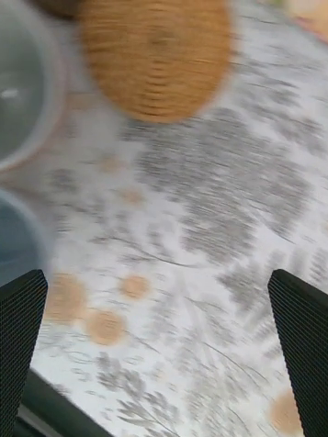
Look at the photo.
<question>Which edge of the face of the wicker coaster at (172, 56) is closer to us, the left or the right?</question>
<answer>the left edge</answer>
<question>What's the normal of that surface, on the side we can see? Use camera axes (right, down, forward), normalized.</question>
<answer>(0.17, 0.06, -0.98)</answer>
